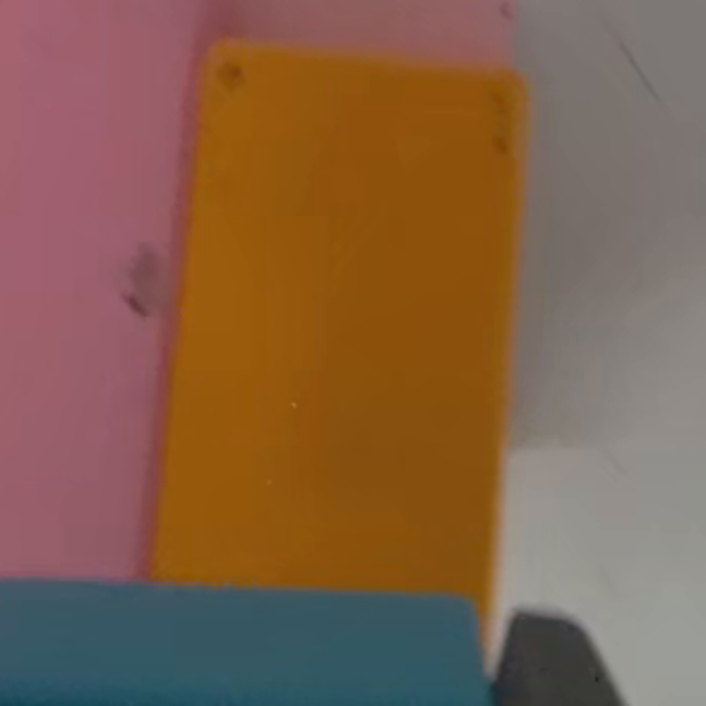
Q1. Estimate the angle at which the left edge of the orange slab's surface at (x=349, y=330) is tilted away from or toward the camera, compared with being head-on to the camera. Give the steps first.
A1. Normal (right, down, forward): [-0.01, 0.11, -0.99]
Result: 1 deg away

